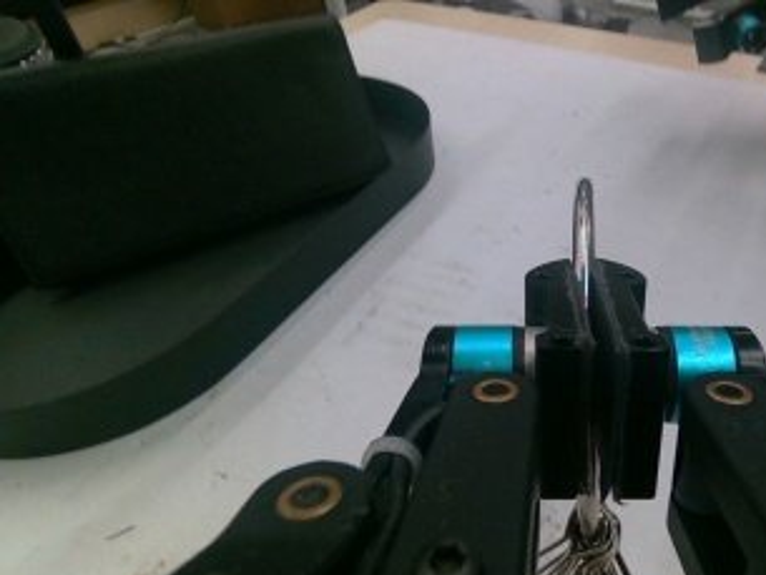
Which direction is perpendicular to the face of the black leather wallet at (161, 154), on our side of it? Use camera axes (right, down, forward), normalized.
(0.29, 0.18, -0.94)
